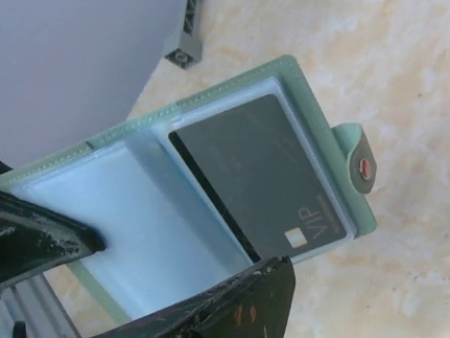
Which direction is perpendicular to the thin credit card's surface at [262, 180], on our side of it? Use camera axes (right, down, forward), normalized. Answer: (-0.21, 0.40, -0.89)
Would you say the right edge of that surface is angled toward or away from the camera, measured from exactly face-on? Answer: Toward the camera.
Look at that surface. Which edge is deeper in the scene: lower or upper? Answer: The lower edge.
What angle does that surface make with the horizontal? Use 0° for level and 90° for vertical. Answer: 60°.
